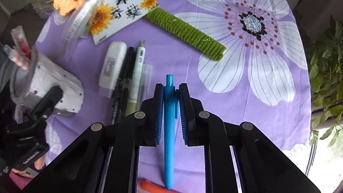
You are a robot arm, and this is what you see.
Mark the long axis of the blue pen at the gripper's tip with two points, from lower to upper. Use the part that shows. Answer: column 168, row 188 and column 170, row 74
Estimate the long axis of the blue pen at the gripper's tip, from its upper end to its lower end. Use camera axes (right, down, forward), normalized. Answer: x=-0.02, y=0.99, z=0.14
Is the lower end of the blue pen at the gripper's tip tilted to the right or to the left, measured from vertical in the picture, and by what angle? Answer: To the left by 1°.
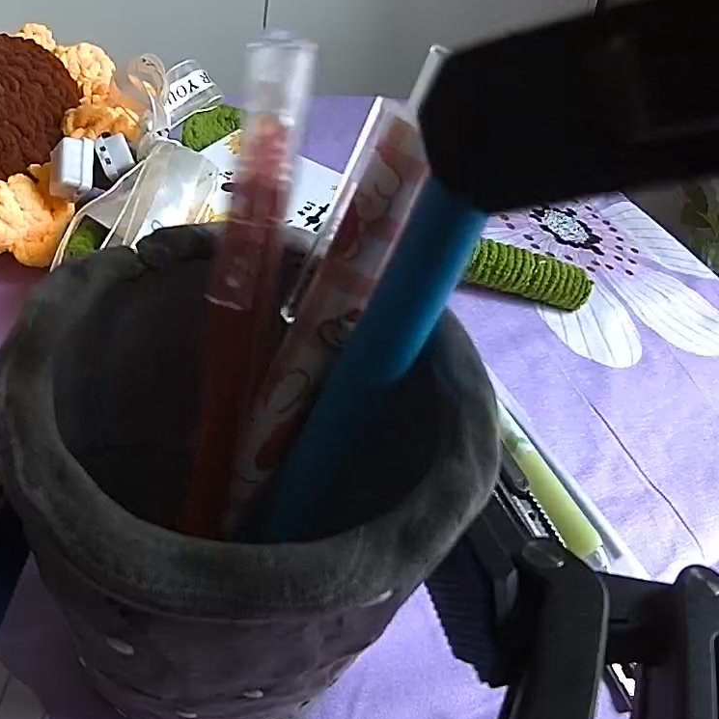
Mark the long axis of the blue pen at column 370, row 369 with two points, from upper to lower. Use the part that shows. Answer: column 460, row 192 and column 268, row 540
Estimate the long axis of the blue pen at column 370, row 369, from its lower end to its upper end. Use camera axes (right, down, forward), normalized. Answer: x=0.43, y=-0.80, z=-0.42
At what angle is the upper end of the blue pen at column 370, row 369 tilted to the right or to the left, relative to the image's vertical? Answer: To the right by 29°.
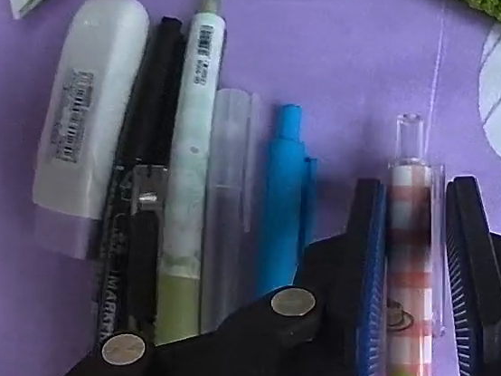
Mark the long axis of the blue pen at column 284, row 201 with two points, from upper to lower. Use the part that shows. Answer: column 292, row 103 and column 278, row 298
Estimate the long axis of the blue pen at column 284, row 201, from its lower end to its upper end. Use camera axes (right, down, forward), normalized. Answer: x=0.10, y=-0.97, z=0.22
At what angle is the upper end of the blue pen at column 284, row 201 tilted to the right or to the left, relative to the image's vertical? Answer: To the right by 4°.
